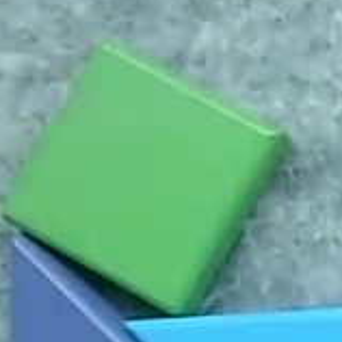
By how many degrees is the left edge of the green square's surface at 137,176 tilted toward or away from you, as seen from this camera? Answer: away by 22°
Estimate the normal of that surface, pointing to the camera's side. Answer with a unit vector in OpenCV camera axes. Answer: x=-0.34, y=-0.15, z=-0.93
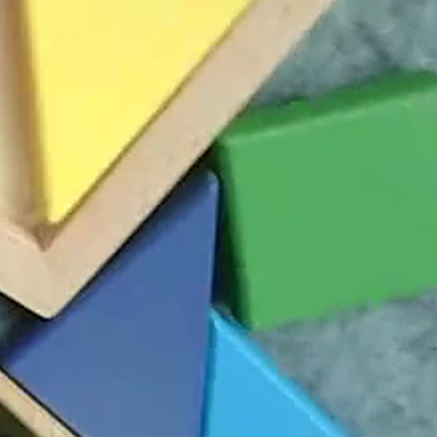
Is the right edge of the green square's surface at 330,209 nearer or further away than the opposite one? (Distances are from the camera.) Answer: further away
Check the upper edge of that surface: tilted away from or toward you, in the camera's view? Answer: toward
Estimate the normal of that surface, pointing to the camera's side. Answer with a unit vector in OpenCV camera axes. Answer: x=0.37, y=0.40, z=-0.84
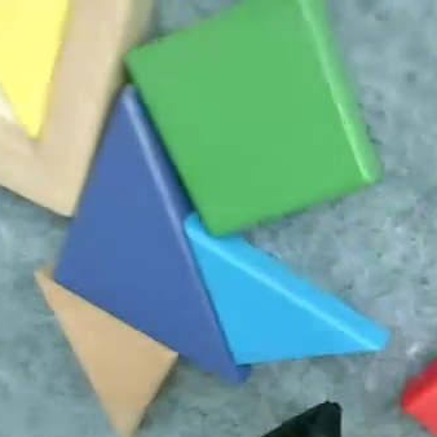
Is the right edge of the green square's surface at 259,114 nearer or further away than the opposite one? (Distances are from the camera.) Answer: nearer
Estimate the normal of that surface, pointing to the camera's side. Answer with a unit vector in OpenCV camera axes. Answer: x=-0.35, y=0.33, z=-0.88
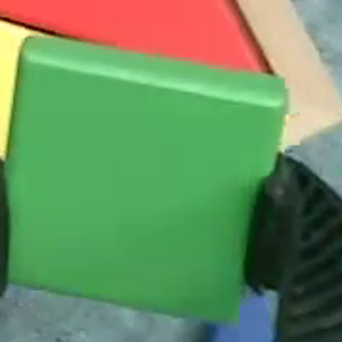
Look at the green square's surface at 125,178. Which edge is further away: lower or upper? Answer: lower
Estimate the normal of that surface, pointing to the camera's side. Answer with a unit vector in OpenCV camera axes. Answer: x=0.01, y=0.32, z=-0.95
